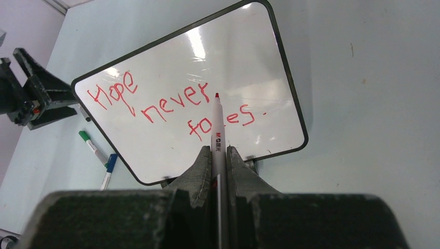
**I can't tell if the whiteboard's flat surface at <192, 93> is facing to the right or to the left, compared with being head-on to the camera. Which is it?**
Left.

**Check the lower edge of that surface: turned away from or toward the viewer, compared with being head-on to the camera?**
Away.

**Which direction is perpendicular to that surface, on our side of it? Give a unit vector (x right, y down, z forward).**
[-0.15, 0.47, -0.87]

